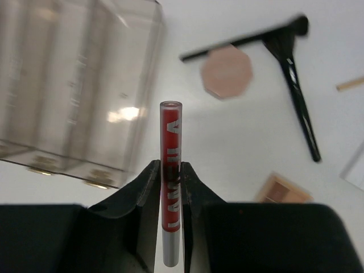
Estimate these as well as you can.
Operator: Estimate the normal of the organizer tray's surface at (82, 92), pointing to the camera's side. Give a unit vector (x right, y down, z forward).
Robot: [-0.01, 0.13, -0.99]
